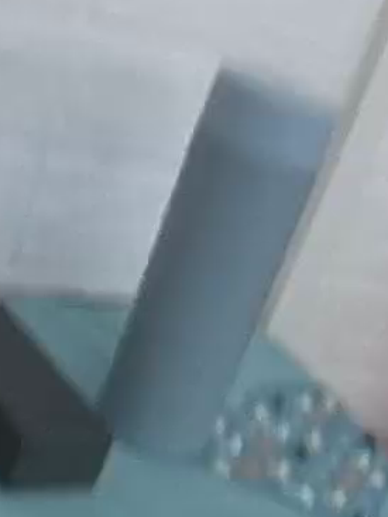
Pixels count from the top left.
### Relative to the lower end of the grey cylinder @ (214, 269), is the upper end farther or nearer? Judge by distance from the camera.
nearer

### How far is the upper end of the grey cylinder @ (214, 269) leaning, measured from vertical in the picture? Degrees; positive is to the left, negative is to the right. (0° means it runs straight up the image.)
-20

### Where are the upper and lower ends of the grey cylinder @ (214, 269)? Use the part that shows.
(280, 86) and (145, 452)

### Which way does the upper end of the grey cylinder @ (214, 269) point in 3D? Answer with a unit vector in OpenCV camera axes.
(0.32, -0.89, -0.31)

